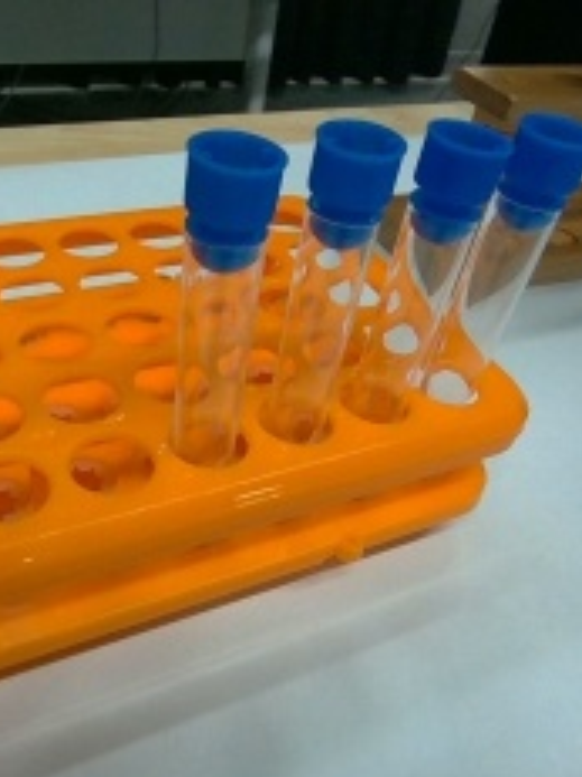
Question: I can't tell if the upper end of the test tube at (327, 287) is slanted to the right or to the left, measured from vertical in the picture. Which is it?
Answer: Right.

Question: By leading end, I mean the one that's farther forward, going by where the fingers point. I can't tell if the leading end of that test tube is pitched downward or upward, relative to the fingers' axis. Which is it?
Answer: Down.

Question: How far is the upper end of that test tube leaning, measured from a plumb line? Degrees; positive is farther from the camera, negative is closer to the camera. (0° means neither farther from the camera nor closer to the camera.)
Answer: -4

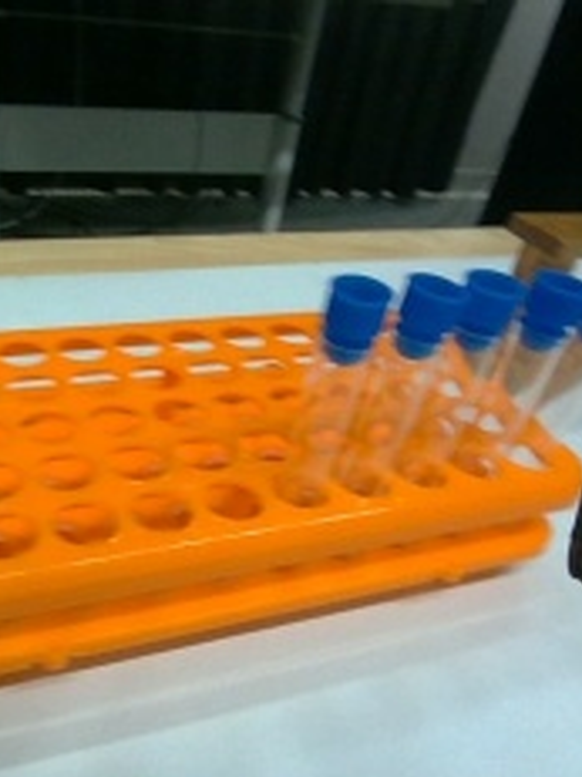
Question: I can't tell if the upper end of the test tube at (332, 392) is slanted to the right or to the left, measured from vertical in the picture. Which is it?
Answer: Right.

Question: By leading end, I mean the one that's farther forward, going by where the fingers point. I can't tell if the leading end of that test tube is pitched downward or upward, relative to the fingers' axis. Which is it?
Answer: Down.

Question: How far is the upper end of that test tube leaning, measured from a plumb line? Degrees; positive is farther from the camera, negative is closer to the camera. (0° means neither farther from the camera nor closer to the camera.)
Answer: -5

